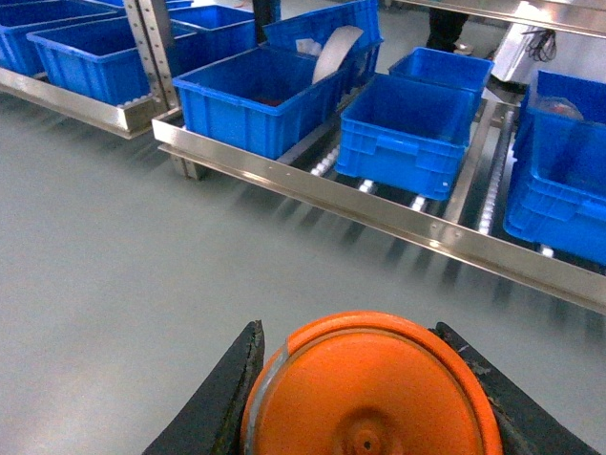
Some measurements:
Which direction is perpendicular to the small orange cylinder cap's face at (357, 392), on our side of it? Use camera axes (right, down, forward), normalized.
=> x=-0.08, y=-0.43, z=-0.90
